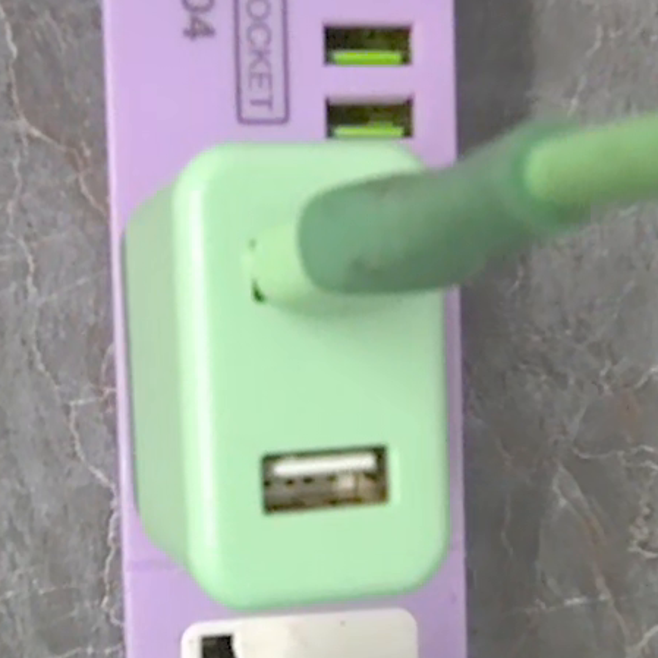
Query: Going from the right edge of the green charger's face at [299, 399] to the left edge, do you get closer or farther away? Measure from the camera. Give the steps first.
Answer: Normal (right, down, forward): (0.21, 0.02, -0.98)
Result: Closer
